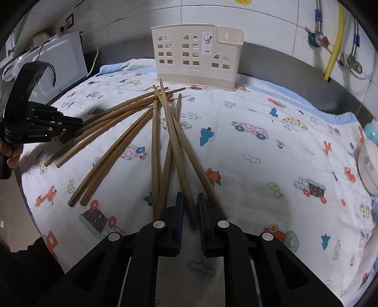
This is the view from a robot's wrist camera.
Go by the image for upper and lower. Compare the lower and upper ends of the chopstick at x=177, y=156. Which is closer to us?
Lower.
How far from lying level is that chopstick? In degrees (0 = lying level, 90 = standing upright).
2°.
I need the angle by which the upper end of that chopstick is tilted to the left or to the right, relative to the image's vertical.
Left by 14°.
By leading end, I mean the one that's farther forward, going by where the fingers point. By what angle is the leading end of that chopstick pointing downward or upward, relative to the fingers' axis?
Up by 38°.
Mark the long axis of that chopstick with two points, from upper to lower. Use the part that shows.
x=160, y=83 and x=196, y=228
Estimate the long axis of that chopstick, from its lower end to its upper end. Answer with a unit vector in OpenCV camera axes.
[-0.24, -0.75, 0.62]
